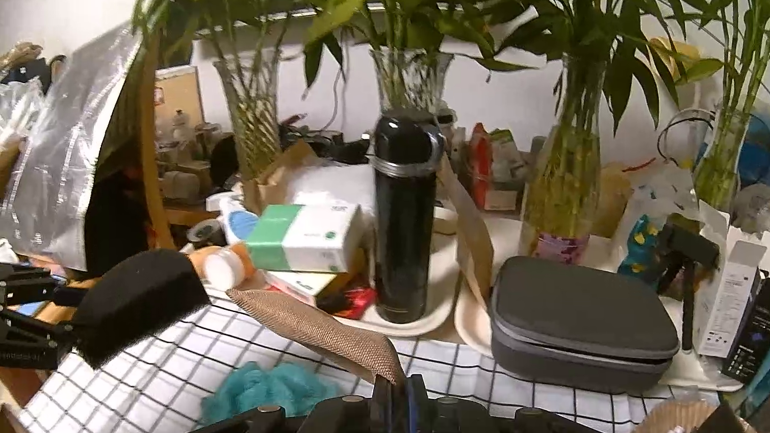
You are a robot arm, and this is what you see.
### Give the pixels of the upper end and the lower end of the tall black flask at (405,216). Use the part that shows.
(410,109) and (399,323)

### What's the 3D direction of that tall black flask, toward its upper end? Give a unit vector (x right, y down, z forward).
(0.02, -0.86, -0.51)

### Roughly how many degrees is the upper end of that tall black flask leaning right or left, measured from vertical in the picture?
right by 3°

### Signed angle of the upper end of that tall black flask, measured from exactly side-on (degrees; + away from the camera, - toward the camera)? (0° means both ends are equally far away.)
-33

